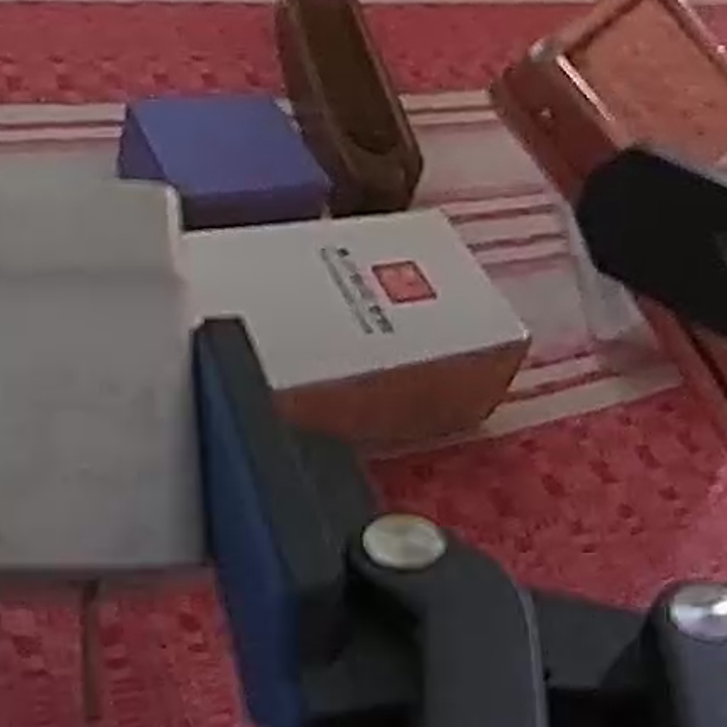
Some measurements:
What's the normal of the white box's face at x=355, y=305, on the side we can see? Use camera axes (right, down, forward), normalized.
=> x=0.30, y=-0.63, z=-0.71
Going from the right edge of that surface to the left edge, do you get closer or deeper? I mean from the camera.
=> Closer.
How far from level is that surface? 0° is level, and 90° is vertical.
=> 1 degree.
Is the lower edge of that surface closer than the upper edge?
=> Yes.
